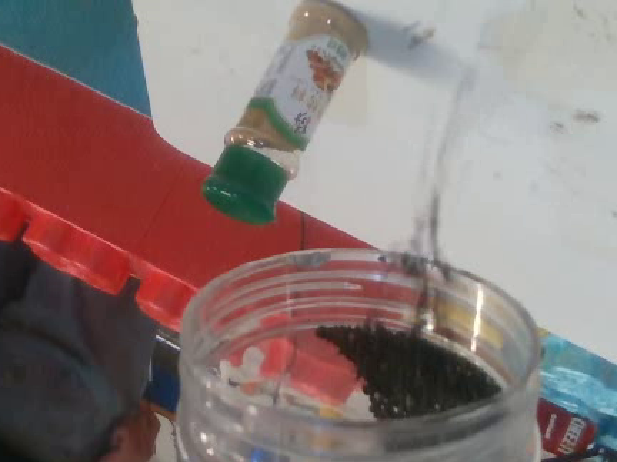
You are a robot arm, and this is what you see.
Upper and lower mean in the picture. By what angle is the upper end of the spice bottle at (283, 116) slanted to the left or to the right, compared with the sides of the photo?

28 degrees to the right

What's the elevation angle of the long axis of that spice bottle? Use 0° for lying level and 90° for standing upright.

88 degrees

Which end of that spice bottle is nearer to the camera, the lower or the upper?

The lower end

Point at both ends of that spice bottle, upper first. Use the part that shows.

(340, 7) and (231, 216)

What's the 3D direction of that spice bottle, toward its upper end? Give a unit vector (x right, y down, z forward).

x=0.43, y=-0.87, z=0.25

